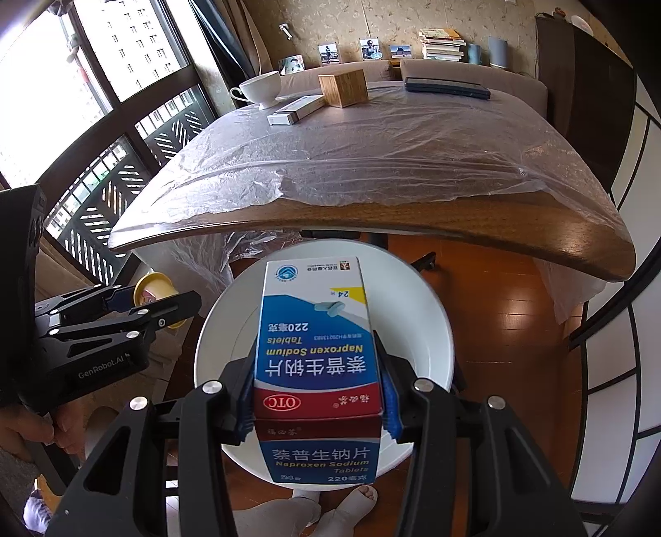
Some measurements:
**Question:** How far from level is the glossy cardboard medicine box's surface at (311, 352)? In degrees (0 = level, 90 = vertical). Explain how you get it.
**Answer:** Normal (right, down, forward): [0.00, -0.70, -0.71]
Up: [-0.21, -0.58, -0.79]
Result: 14 degrees

